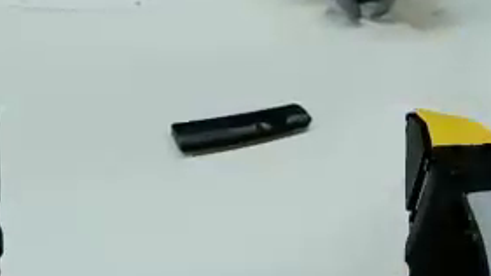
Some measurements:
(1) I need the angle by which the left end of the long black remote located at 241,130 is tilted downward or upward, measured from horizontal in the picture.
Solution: 11 deg downward
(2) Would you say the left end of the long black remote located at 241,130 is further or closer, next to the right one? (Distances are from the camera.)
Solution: closer
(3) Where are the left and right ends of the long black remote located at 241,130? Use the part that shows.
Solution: 173,141 and 309,114
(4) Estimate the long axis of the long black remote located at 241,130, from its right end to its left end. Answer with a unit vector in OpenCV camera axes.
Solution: x=-0.88, y=0.18, z=-0.44
